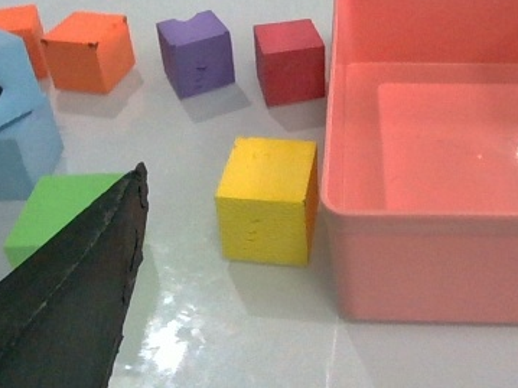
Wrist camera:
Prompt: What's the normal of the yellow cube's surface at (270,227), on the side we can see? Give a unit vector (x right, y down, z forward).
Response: (-0.17, 0.72, -0.67)

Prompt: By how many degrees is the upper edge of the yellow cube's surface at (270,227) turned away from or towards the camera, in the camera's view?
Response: 50° towards

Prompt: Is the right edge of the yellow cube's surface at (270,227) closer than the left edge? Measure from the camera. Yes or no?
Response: yes

